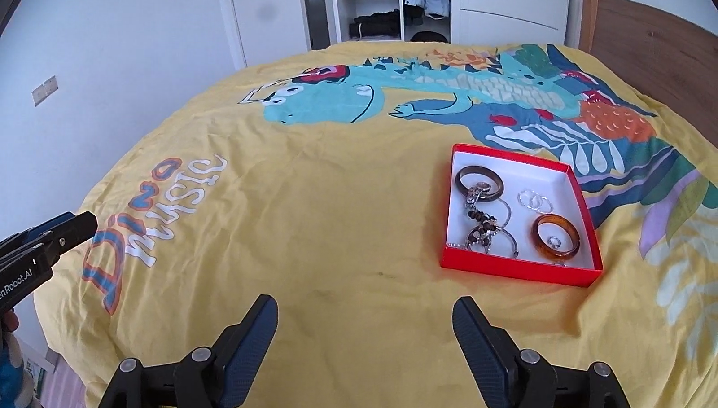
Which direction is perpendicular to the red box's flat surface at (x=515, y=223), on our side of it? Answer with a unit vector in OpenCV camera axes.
(-0.10, -0.70, -0.70)
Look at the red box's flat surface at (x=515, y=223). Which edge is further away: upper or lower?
upper
